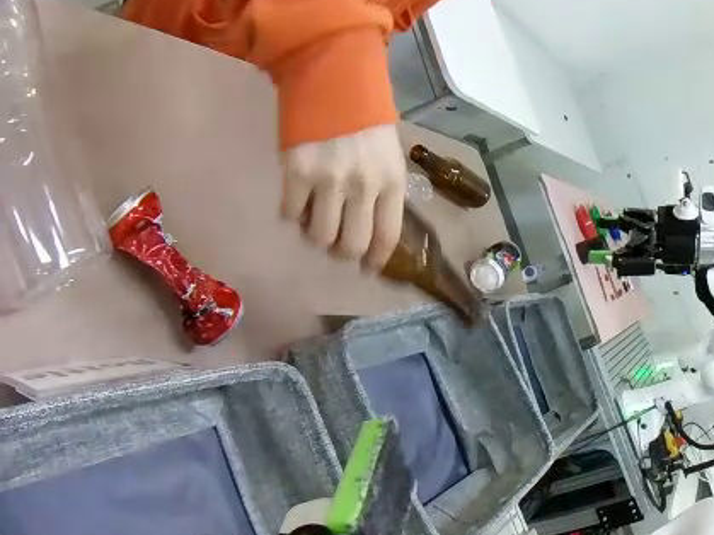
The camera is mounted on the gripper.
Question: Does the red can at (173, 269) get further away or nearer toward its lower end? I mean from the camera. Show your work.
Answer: Ends: lower (228, 332); upper (121, 204)
Axis, upper to lower (right, down, forward): x=0.58, y=0.73, z=0.37
Result: further away

